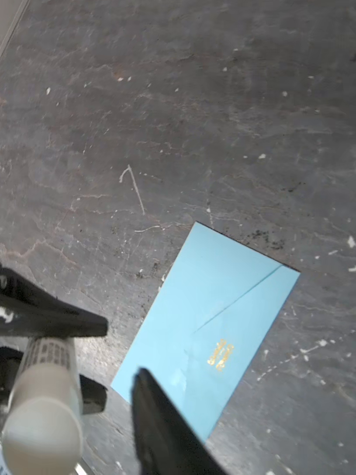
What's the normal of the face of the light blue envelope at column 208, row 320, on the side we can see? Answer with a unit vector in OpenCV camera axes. (-0.15, -0.09, -0.98)
